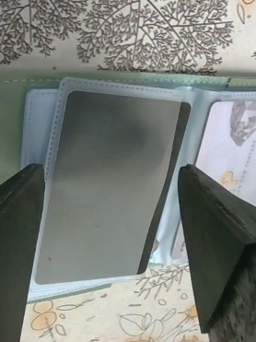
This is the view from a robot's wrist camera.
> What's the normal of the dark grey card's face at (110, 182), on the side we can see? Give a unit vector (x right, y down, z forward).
[0.44, 0.44, -0.78]
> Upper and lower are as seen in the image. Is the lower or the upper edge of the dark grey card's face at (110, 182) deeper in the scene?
Lower
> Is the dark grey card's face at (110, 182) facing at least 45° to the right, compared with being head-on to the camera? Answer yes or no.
No
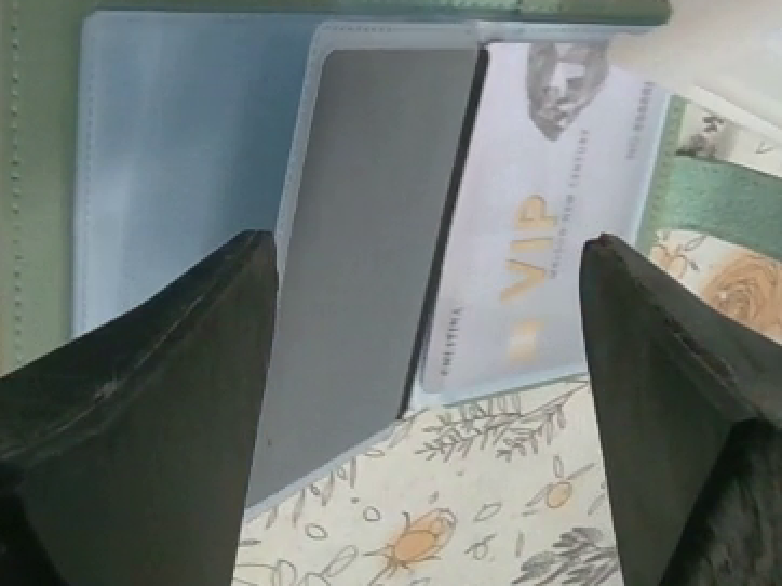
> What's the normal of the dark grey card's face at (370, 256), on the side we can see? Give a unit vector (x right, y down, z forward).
[0.51, 0.50, -0.70]
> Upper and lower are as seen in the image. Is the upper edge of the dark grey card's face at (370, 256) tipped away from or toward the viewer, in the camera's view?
Toward
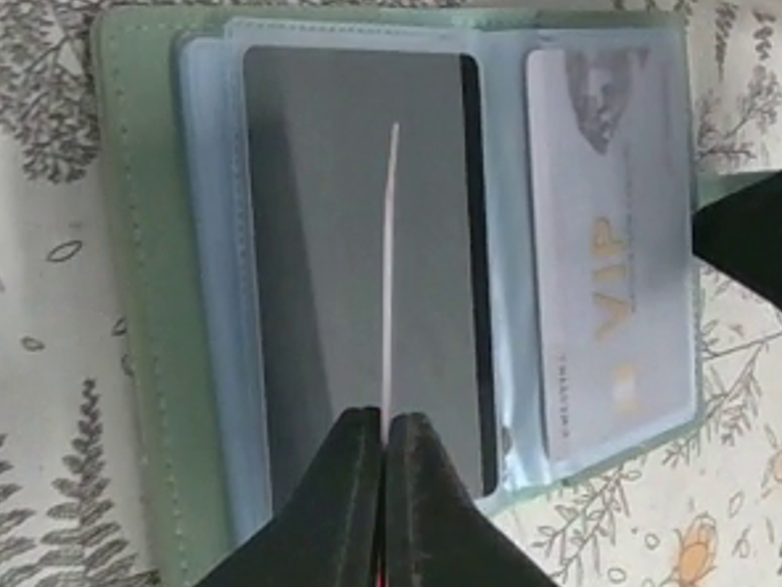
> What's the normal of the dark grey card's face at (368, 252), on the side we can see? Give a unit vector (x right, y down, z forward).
[0.66, 0.06, -0.75]
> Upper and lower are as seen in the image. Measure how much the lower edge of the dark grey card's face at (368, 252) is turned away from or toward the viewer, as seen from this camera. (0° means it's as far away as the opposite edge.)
Away by 2°
